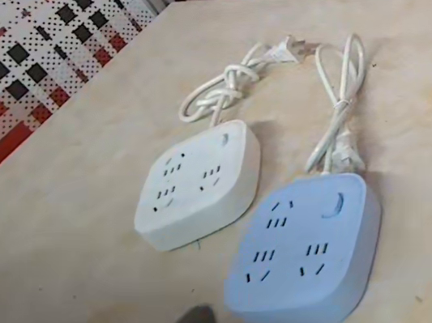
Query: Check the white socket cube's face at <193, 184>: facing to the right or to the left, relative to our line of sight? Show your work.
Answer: Normal (right, down, forward): (-0.54, -0.65, -0.54)
Result: Left
